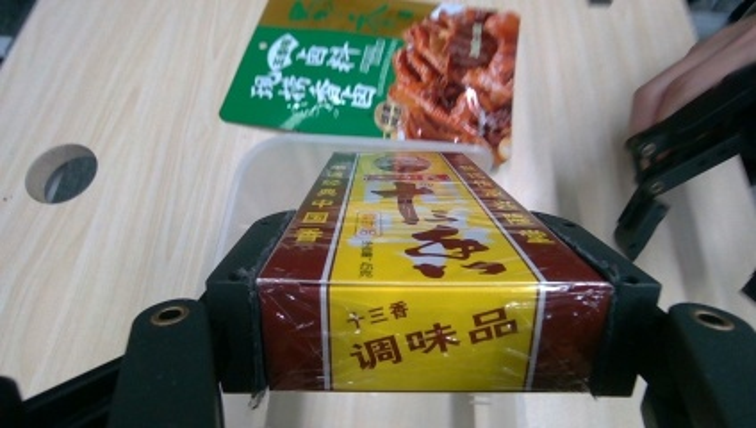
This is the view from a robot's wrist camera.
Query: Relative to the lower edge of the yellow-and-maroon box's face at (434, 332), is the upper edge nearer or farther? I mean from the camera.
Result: nearer
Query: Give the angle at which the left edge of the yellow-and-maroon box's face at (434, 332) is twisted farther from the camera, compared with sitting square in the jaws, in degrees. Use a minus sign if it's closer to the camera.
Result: 0
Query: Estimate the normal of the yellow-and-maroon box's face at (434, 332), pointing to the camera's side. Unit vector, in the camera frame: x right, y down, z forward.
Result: [0.01, 0.24, -0.97]
